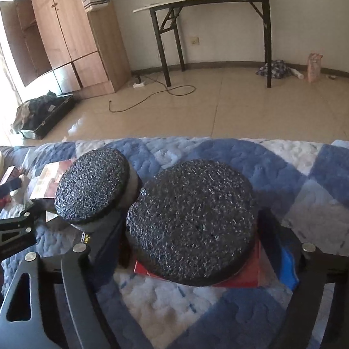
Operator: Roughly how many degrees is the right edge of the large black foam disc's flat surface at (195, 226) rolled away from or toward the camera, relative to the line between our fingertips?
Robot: Toward by 12°
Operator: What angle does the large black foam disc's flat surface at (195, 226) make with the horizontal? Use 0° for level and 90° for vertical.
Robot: 3°
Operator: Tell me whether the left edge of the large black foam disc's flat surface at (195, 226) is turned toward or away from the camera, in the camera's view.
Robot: Away
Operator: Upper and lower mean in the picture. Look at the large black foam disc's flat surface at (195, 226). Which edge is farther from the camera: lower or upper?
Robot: Upper
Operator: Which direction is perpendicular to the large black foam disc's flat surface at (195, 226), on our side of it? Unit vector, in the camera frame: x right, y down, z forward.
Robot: x=-0.27, y=-0.56, z=-0.78
